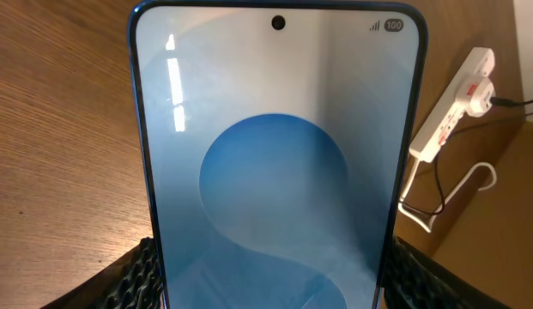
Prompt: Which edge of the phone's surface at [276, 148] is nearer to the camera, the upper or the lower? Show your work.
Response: Normal (right, down, forward): [-0.01, 0.29, -0.96]
Result: Upper

